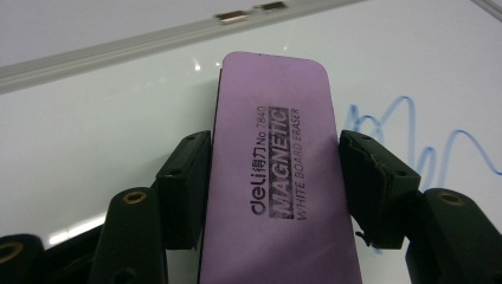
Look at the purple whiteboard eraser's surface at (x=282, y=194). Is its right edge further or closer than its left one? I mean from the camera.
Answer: Further
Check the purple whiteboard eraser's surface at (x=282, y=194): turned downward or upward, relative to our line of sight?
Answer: Up
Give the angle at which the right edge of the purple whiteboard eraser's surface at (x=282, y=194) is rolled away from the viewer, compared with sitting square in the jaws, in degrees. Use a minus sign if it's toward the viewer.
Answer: 6
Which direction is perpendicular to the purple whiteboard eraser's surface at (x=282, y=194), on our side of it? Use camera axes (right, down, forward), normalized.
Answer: (0.11, -0.46, -0.88)
